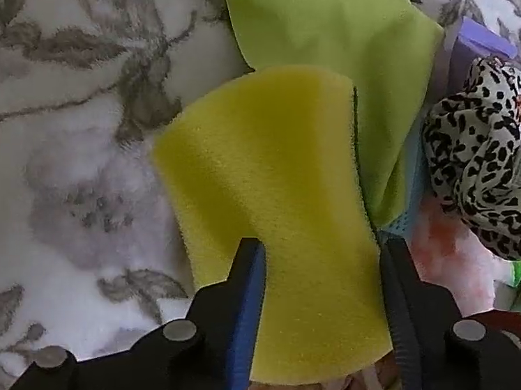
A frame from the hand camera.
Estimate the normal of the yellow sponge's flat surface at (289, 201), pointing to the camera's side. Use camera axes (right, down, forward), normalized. [-0.27, -0.08, -0.96]
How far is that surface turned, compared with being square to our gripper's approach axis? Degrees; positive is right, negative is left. -10
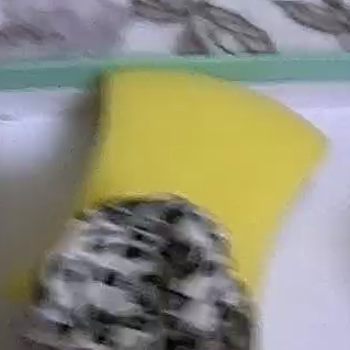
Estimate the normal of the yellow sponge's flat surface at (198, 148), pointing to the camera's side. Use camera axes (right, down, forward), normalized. [0.05, -0.43, -0.90]
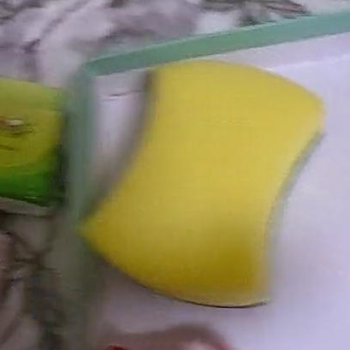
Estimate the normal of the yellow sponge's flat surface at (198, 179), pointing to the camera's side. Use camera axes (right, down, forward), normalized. [-0.24, -0.39, -0.89]
